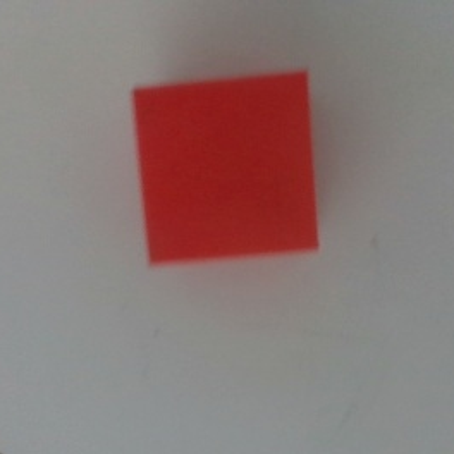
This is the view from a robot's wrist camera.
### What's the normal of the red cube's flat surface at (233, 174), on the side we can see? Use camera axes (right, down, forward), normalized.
(-0.06, 0.04, -1.00)

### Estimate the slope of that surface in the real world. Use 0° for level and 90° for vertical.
2°

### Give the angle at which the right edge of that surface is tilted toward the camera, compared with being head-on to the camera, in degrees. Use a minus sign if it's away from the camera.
3

